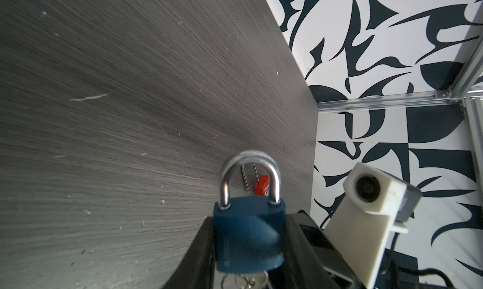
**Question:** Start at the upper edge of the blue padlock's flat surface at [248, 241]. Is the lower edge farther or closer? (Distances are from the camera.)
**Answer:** Farther.

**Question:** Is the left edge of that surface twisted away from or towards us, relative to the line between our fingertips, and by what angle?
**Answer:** 4° towards us.

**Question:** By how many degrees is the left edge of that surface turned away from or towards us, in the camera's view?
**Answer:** 7° towards us.

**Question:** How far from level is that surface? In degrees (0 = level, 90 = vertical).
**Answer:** 50°.

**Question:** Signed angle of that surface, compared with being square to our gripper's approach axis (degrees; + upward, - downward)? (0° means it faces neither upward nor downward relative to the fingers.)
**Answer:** 17

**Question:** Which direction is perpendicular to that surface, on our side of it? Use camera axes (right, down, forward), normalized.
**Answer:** x=0.05, y=0.23, z=-0.97

